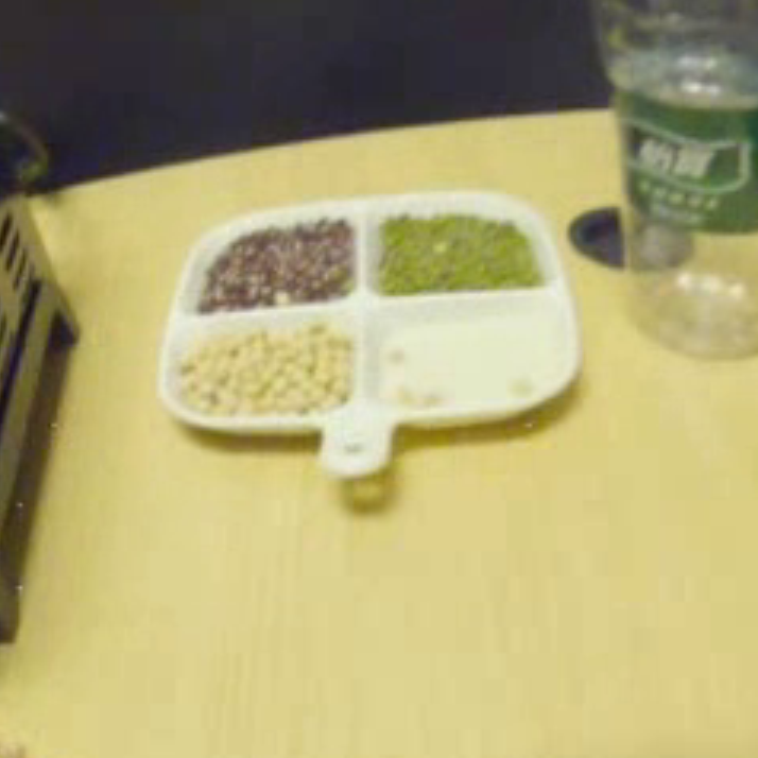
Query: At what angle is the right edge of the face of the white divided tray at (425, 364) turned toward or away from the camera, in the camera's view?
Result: toward by 6°
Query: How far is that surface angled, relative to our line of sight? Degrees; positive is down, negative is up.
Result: -48
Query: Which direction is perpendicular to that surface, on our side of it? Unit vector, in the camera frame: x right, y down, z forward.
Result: [-0.10, -0.73, -0.68]
